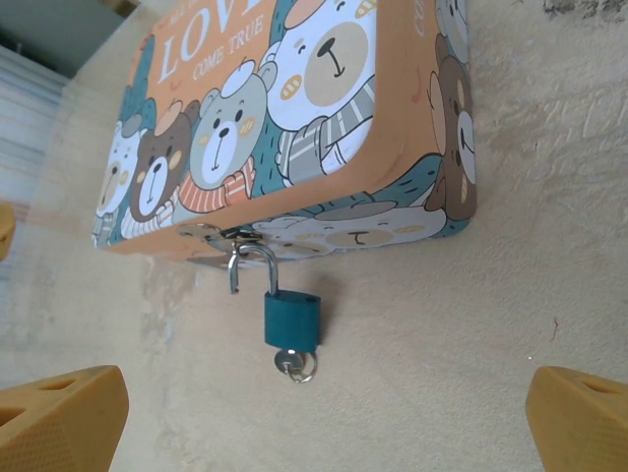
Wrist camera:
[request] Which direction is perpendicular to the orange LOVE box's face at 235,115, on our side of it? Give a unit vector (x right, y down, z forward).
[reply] x=-0.67, y=-0.24, z=-0.70
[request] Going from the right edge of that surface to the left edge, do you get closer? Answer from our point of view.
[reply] No.
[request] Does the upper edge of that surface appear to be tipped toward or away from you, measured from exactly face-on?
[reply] Away from me.
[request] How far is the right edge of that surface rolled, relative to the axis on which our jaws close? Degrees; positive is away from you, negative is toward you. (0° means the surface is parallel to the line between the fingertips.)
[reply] -40
